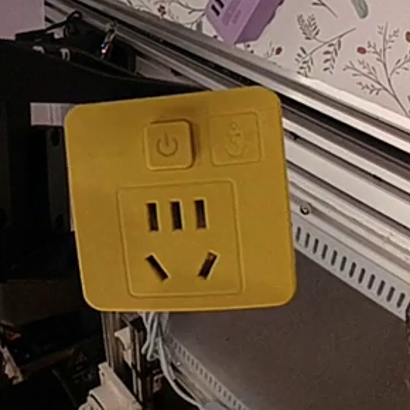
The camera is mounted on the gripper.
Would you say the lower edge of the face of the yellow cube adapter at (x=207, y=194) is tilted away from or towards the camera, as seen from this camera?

away from the camera

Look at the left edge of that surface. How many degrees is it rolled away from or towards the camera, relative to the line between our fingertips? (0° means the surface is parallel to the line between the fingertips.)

away from the camera by 9 degrees

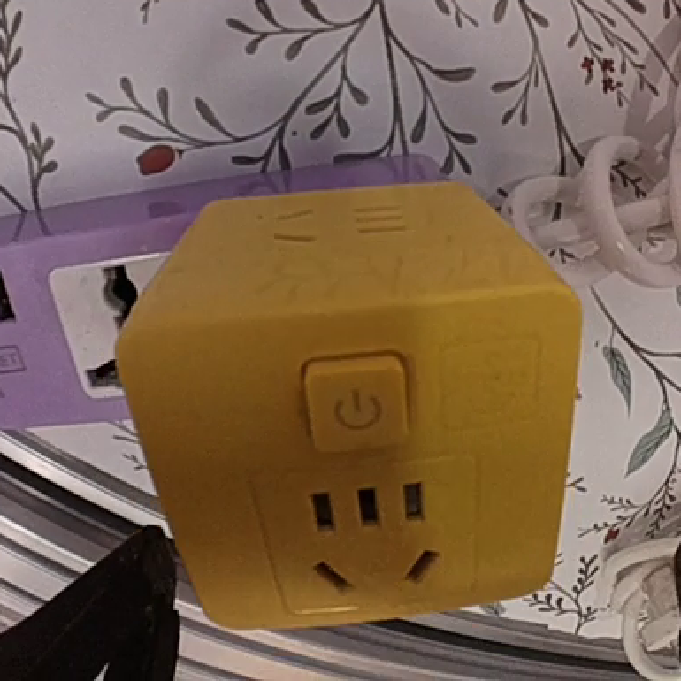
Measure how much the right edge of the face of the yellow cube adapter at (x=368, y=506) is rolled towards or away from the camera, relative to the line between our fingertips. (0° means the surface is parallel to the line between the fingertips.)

away from the camera by 9 degrees

